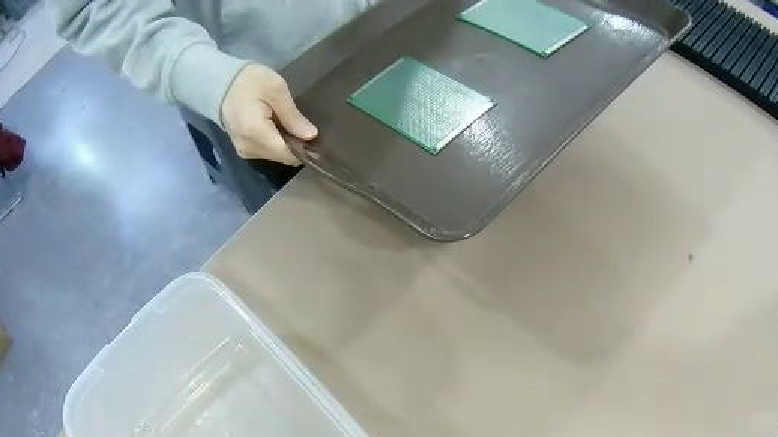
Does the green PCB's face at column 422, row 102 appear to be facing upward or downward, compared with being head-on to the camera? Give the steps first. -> Normal (right, down, forward): [-0.24, -0.54, -0.81]
Result: Up
